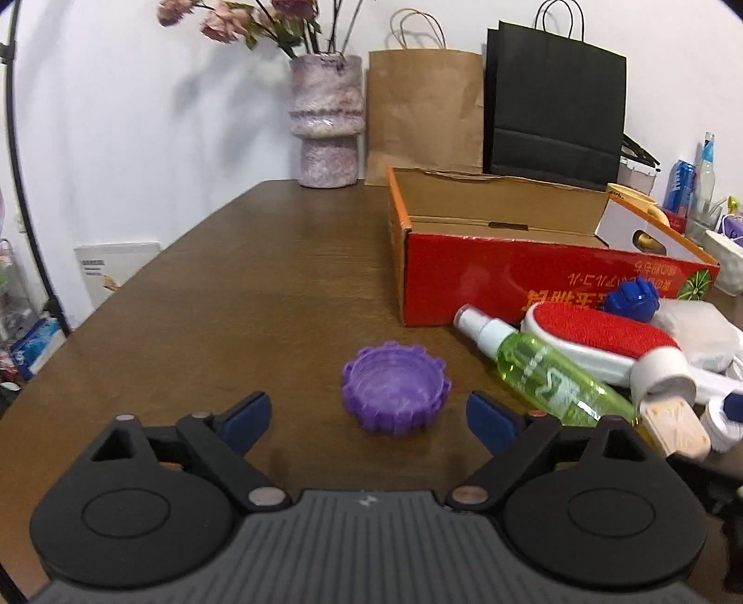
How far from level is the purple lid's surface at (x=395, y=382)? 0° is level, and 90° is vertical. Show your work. Normal (right, down, forward): [0.03, -0.82, -0.57]
Up: [0.01, -0.84, -0.54]
Result: 2 degrees
